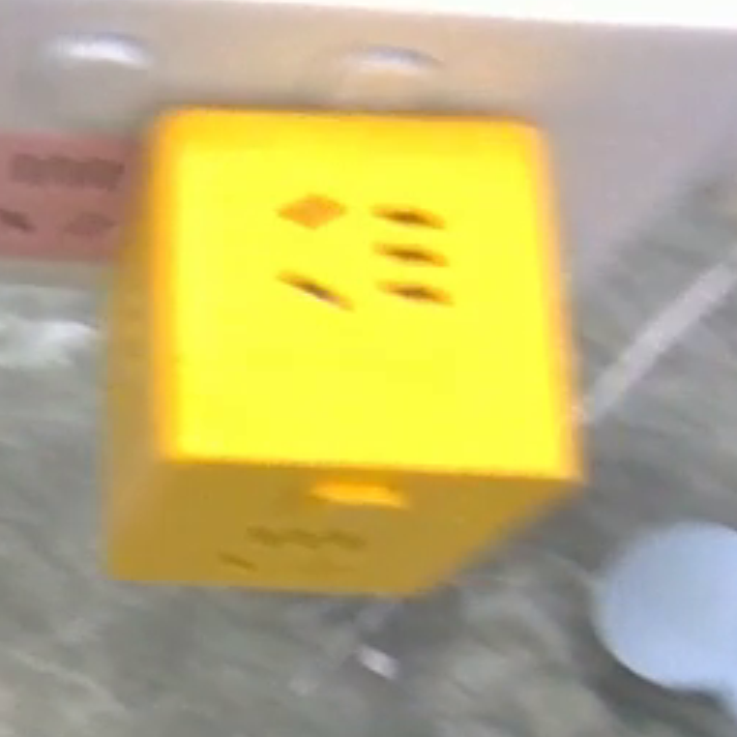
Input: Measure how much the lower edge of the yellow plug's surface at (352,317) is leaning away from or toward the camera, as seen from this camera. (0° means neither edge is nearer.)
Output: toward the camera by 29 degrees
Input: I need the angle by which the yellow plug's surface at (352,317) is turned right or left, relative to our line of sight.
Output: right by 20 degrees
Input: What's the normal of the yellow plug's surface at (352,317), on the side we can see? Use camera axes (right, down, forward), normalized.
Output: x=0.32, y=-0.43, z=-0.84
